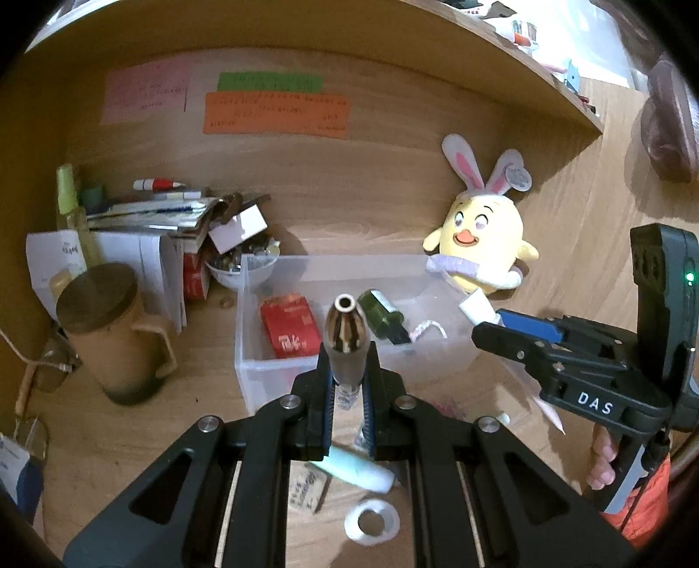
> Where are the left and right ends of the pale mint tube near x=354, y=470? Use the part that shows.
x=317, y=452 and x=392, y=485
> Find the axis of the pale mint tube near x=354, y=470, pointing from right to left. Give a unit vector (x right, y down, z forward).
[-0.90, -0.34, 0.29]
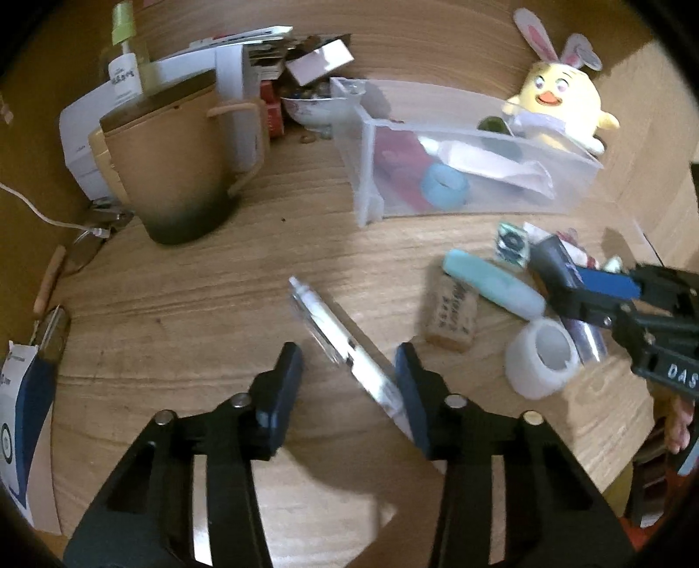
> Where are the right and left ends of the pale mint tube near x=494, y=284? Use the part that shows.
x=542, y=314 and x=445, y=256
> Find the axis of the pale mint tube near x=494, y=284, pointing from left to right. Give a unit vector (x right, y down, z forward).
[0.79, 0.49, -0.37]
